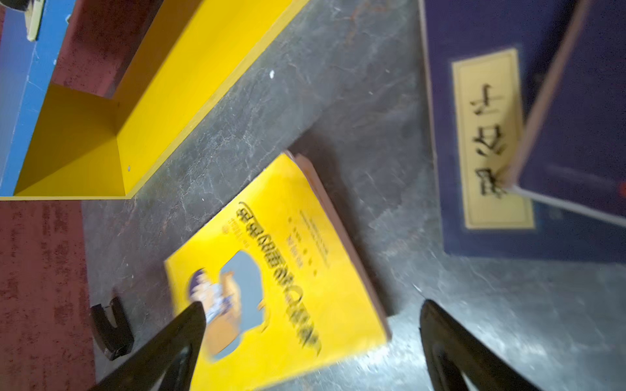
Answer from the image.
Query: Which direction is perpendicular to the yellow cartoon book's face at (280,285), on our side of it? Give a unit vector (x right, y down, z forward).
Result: x=-0.49, y=0.02, z=-0.87
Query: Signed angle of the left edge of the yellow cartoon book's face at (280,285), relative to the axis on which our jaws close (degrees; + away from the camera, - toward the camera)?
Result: 31
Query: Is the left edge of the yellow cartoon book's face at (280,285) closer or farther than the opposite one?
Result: farther
